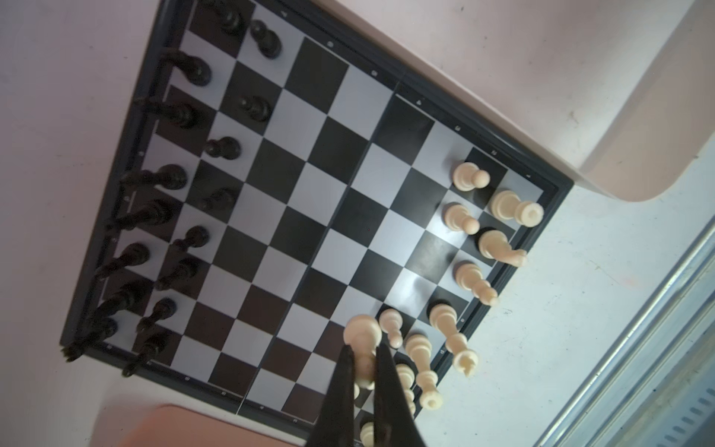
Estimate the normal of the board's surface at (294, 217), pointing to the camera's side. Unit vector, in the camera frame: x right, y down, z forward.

[0.04, 0.25, -0.97]

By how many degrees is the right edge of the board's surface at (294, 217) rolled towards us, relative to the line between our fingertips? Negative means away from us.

-2

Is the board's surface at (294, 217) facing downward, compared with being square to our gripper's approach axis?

No

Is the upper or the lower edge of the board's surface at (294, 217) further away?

Lower

